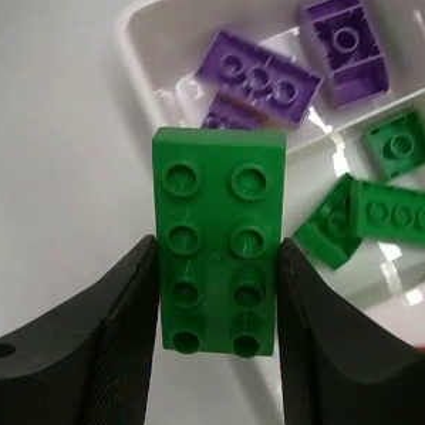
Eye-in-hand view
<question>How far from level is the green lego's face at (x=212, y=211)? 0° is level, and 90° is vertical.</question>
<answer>26°</answer>
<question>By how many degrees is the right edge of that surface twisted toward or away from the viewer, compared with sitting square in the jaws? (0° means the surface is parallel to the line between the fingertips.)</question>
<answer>Toward by 2°</answer>
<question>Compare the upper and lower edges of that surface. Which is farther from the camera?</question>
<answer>Lower</answer>
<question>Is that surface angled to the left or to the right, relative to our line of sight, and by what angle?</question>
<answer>Left by 5°</answer>
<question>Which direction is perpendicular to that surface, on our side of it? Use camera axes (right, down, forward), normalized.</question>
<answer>[-0.09, 0.42, -0.90]</answer>
